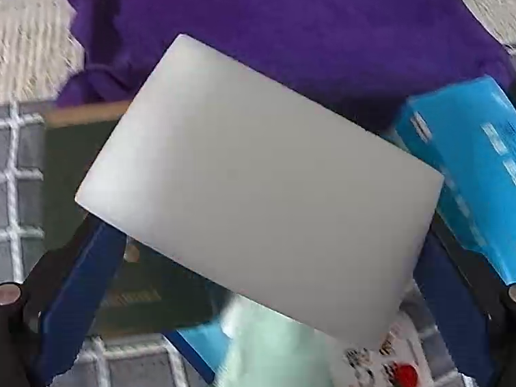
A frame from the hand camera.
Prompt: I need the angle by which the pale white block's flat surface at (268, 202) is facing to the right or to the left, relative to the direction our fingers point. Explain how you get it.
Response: Normal (right, down, forward): (0.12, -0.09, -0.99)
Fingers: (0.00, -0.48, 0.88)
Result: 8° right

